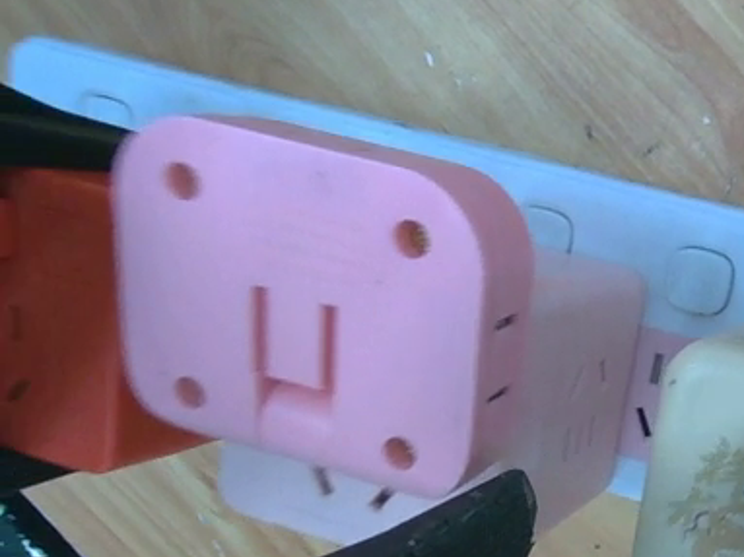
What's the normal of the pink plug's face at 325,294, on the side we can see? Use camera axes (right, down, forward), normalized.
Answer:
x=-0.62, y=0.17, z=-0.77
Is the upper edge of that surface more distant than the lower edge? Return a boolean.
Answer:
False
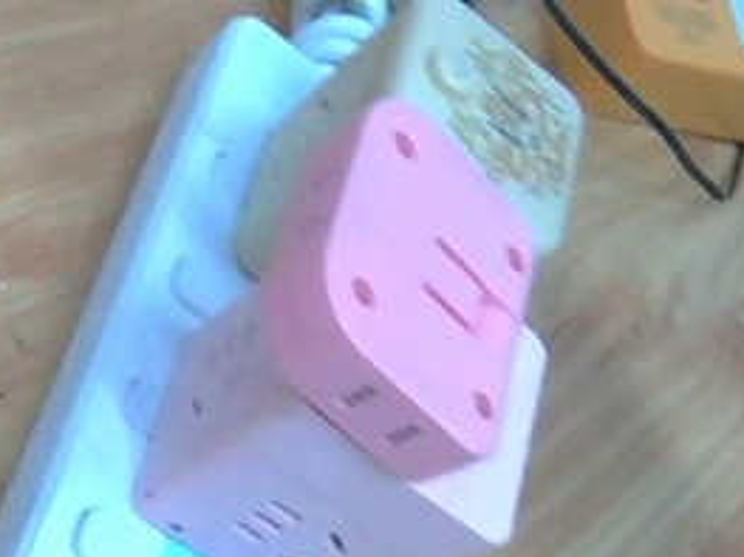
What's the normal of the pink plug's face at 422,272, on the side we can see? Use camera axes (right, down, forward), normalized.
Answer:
x=0.76, y=-0.38, z=-0.53
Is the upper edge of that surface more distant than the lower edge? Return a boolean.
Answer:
True
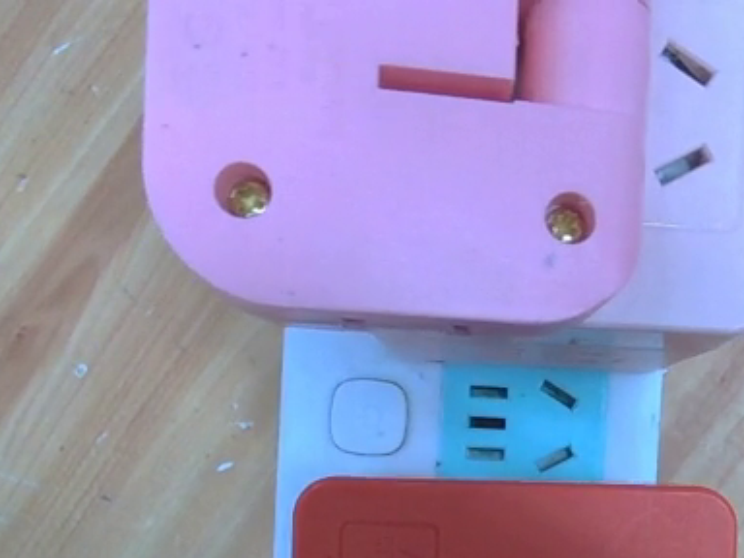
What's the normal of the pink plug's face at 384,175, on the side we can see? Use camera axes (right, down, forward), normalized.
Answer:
x=0.00, y=-0.18, z=-0.98
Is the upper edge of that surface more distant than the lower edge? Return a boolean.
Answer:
True
